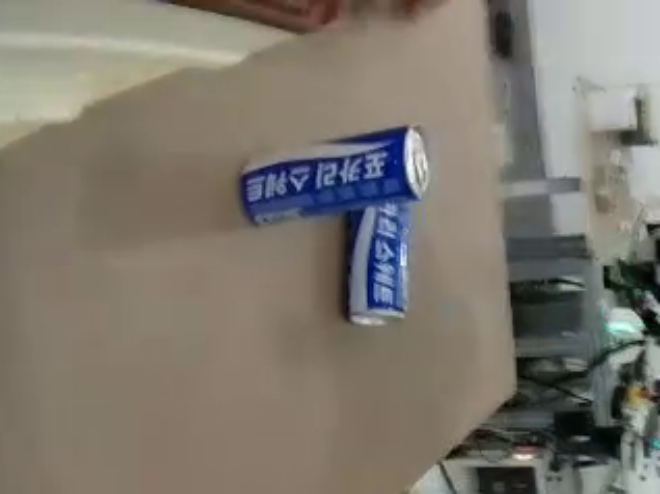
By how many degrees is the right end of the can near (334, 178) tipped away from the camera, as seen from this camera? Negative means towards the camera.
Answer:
-28
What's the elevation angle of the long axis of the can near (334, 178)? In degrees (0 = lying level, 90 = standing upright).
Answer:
88°
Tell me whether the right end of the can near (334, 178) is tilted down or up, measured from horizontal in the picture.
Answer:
Up
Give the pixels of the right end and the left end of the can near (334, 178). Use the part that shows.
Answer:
(428, 162) and (241, 198)
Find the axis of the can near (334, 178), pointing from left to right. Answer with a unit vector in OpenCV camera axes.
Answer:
[0.87, -0.12, -0.48]
